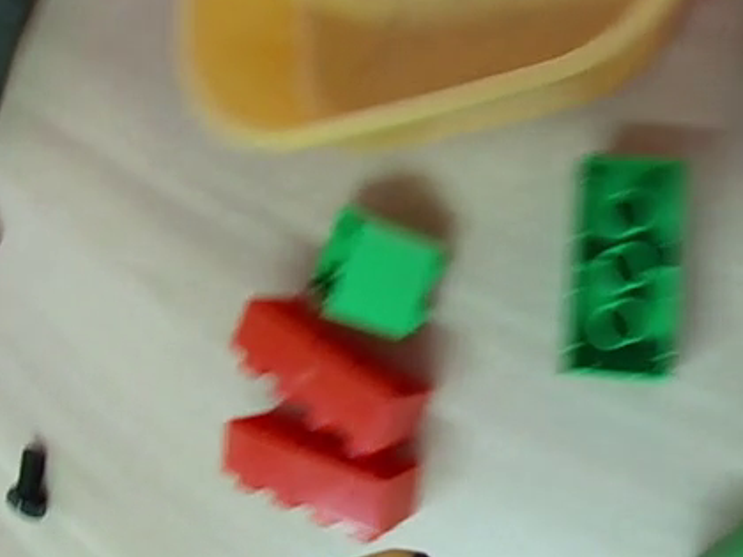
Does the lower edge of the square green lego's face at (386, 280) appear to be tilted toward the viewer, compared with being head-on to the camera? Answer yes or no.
No
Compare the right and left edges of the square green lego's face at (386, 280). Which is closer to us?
Left
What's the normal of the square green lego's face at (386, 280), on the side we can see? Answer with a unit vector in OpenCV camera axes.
[0.28, 0.25, -0.93]
